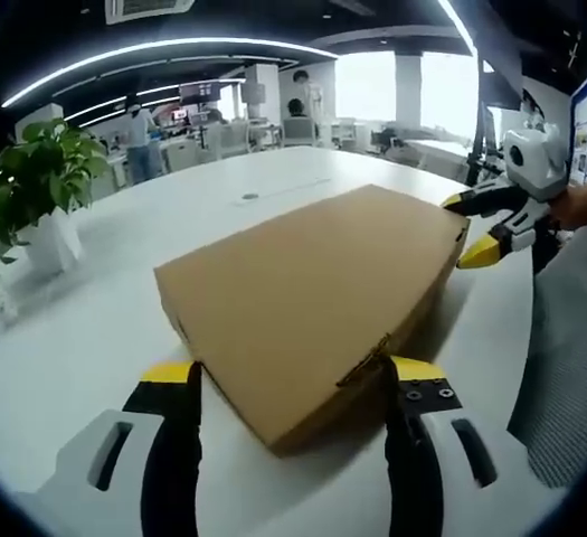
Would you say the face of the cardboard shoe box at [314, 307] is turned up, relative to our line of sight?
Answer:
Yep.
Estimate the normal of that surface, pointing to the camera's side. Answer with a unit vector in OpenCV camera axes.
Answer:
[0.00, -0.78, -0.62]
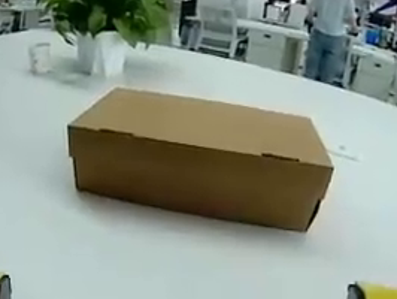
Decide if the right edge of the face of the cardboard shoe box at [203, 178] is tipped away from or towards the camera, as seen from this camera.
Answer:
Towards.
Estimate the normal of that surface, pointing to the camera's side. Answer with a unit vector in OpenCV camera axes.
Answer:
[-0.15, 0.45, -0.88]
